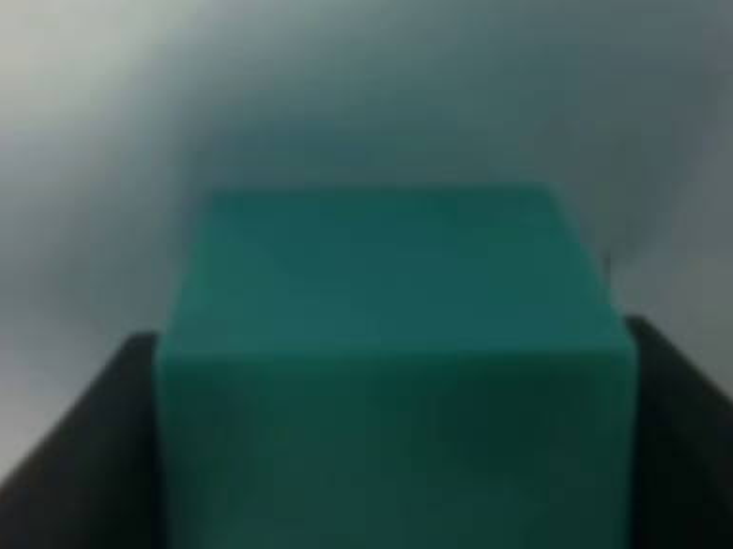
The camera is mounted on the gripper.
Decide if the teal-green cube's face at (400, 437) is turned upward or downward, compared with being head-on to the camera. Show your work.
Normal (right, down, forward): x=0.06, y=0.36, z=-0.93
Result: down
